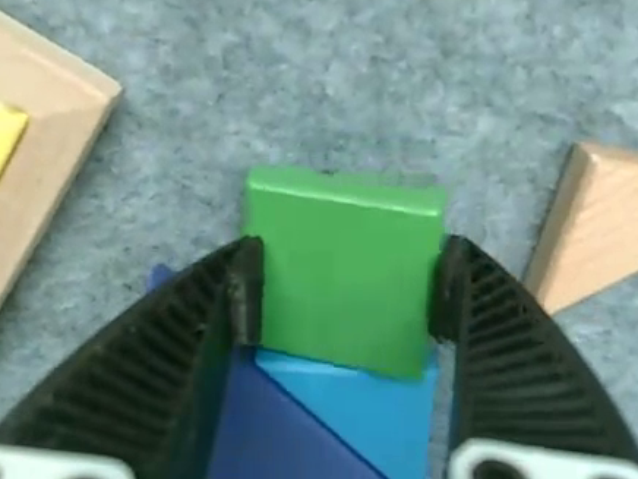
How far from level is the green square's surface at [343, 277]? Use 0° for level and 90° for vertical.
8°.

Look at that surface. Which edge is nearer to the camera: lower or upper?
The upper edge.

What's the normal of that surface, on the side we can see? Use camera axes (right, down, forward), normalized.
x=-0.14, y=0.46, z=-0.87

